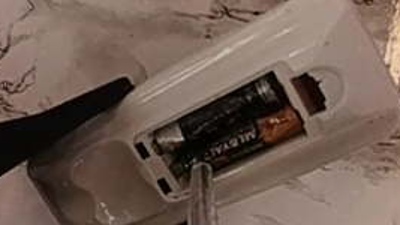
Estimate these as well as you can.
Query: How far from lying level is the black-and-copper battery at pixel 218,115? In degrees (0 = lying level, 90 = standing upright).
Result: 10 degrees.
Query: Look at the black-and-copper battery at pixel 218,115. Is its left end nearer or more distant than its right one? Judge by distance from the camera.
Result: More distant.
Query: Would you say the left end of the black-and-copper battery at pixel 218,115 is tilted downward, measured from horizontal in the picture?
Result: Yes.
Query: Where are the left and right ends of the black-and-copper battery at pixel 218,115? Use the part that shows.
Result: 155,145 and 280,85
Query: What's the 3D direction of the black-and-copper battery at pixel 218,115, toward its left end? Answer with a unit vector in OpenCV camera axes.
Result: (-0.82, 0.39, 0.42)
